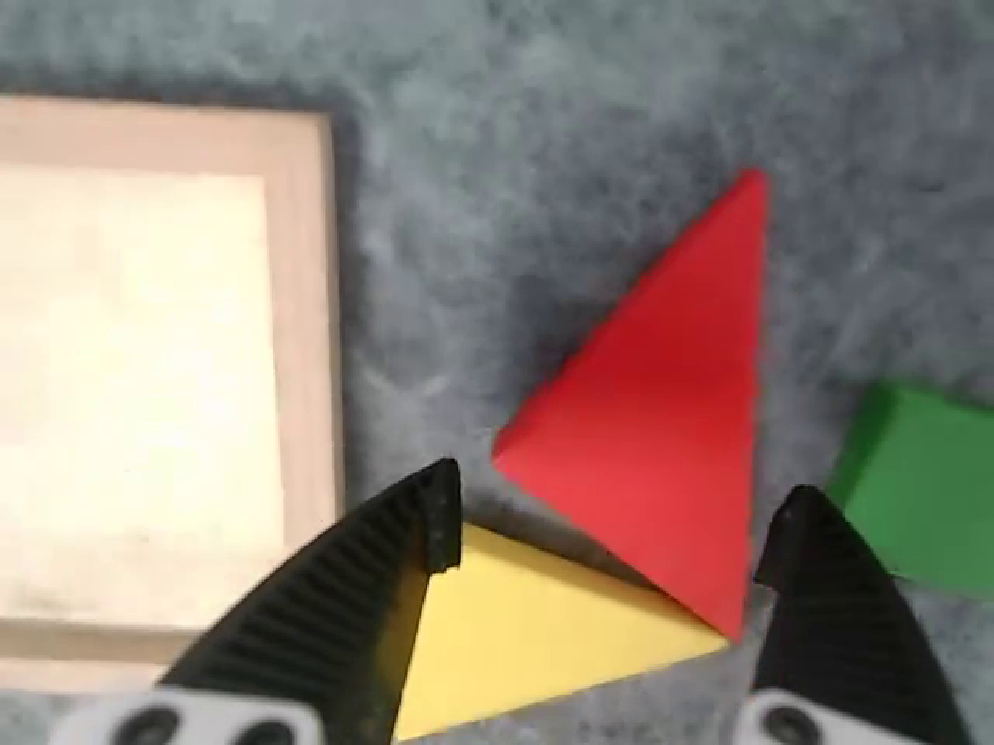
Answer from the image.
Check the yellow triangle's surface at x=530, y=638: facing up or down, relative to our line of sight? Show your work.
Normal (right, down, forward): [-0.05, 0.41, -0.91]
Result: Down.
